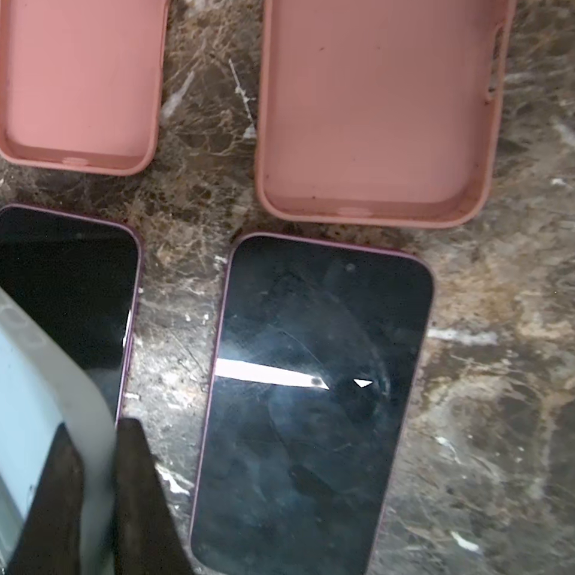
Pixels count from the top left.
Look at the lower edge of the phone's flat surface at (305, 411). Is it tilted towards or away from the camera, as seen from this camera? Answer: Away from the camera
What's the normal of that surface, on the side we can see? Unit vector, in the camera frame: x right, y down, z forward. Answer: (0.11, 0.32, -0.94)
